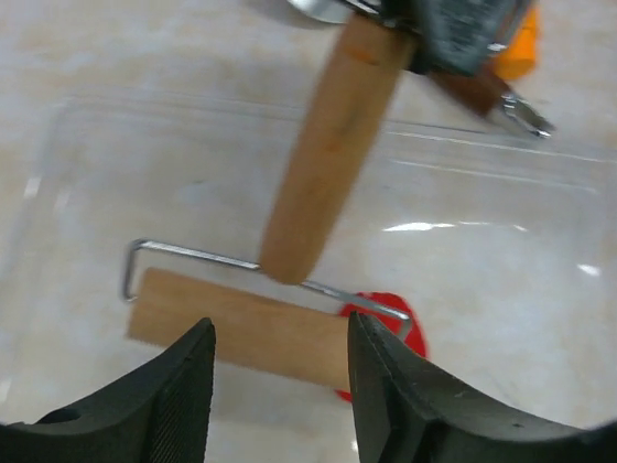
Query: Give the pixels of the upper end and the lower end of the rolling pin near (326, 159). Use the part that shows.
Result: (382, 22) and (276, 280)
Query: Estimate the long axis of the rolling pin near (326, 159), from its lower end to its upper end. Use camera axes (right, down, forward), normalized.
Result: [0.34, -0.80, -0.50]
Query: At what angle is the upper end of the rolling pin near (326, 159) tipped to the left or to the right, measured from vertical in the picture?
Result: 22 degrees to the right.
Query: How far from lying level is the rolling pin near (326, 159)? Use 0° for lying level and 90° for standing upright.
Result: 47 degrees.
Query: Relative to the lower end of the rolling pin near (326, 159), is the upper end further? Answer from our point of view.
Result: No.
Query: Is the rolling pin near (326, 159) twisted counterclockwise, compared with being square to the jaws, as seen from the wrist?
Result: No.
